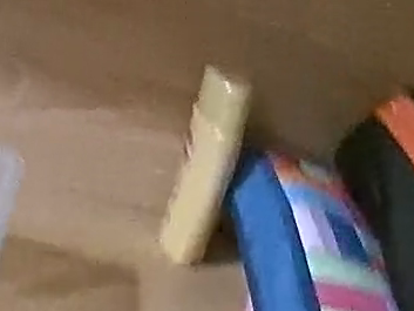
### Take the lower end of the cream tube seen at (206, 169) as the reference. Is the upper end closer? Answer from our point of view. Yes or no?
yes

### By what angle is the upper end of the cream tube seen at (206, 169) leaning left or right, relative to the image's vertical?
17° right

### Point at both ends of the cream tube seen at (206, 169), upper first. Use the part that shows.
(231, 74) and (175, 262)

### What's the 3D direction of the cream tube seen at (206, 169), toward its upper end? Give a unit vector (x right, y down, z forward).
[0.30, -0.87, -0.39]

